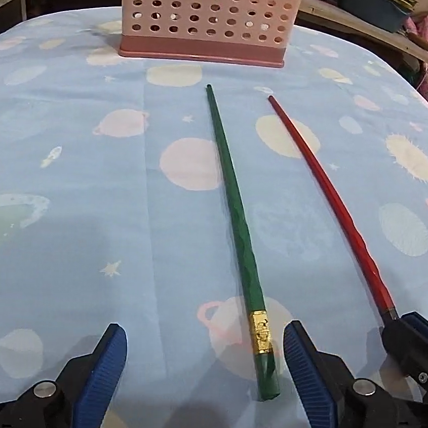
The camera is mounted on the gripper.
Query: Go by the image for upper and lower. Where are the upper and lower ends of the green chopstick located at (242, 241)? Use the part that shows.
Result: (208, 85) and (270, 399)
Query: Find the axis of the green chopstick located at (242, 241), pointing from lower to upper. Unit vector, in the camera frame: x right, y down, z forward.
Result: [-0.12, -0.78, 0.62]
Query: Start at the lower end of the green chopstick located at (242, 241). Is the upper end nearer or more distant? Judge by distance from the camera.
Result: More distant.
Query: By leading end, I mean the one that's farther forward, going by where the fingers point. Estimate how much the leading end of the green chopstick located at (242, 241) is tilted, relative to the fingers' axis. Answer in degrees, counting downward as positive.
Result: -41
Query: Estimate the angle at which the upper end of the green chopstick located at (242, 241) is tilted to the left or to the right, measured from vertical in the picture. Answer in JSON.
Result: {"direction": "left", "degrees": 11}
